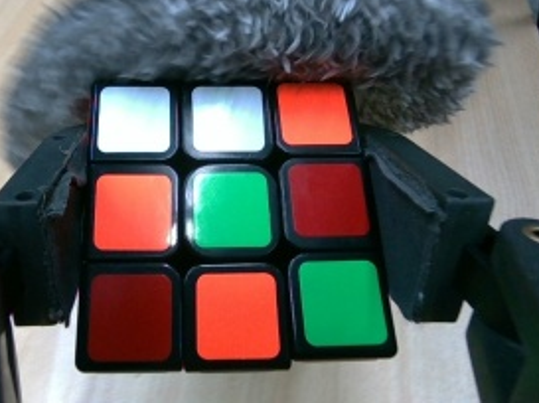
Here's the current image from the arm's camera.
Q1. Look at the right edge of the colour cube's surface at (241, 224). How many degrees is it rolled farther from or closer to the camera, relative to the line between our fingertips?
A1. farther by 1 degree

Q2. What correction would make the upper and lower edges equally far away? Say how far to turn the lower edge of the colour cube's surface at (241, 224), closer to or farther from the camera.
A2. turn it farther from the camera by 13 degrees

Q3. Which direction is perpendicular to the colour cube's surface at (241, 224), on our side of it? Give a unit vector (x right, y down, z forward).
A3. x=0.17, y=-0.27, z=-0.95

